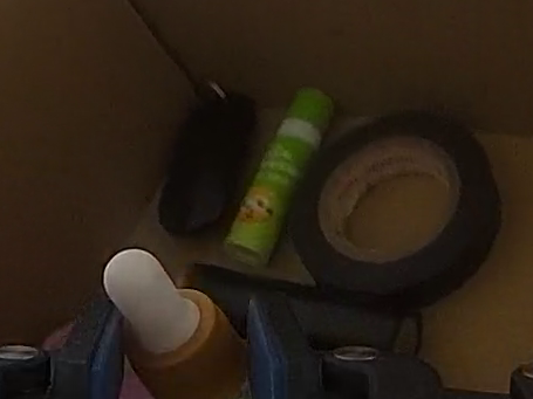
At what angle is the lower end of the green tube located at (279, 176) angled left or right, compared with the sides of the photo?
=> Left by 25°
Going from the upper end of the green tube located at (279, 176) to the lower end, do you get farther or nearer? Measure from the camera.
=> Nearer
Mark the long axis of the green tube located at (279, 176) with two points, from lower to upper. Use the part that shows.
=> (239, 261) and (319, 90)
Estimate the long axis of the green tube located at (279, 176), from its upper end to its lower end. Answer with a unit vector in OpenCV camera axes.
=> [-0.39, 0.83, -0.39]
